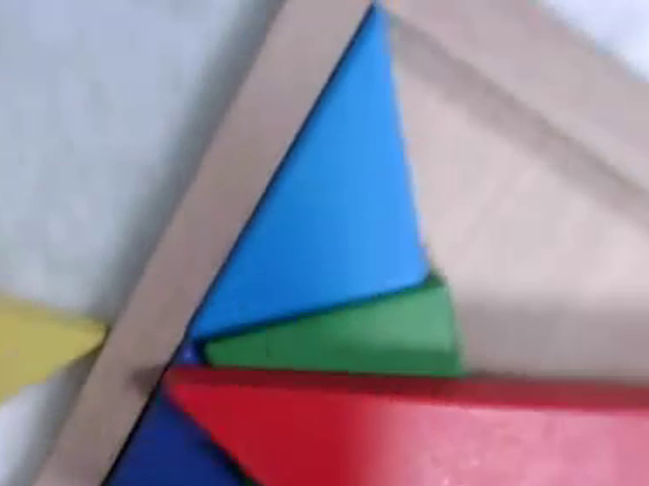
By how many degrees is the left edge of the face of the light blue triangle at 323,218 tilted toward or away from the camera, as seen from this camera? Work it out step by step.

Normal (right, down, forward): x=0.01, y=0.17, z=-0.98
Result: Toward by 1°.

